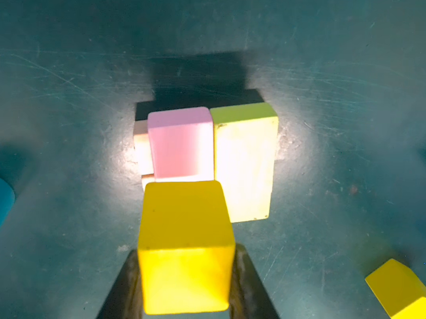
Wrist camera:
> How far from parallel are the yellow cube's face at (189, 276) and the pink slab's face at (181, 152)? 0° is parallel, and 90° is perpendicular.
3°.
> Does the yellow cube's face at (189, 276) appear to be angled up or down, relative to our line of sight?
Down.
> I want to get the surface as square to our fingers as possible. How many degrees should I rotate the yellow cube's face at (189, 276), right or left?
0°.
